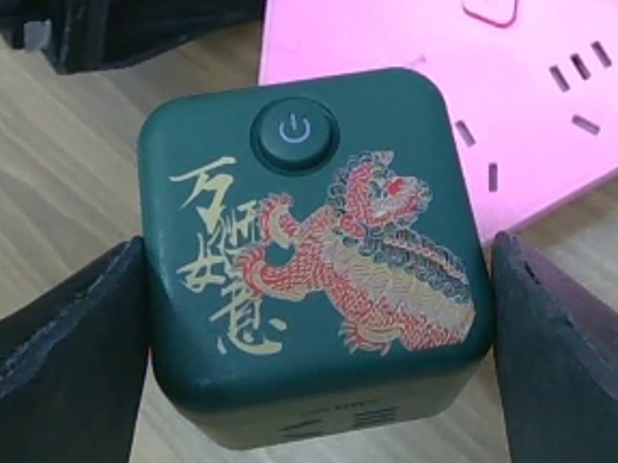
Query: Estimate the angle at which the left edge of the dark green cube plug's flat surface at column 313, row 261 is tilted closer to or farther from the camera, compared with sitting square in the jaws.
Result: Closer by 3 deg
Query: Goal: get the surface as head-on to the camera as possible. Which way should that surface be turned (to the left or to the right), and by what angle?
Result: 0 deg
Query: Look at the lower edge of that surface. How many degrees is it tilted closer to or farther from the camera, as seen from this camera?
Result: Closer by 17 deg
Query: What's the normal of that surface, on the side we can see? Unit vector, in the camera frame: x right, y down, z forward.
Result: [-0.01, -0.32, -0.95]
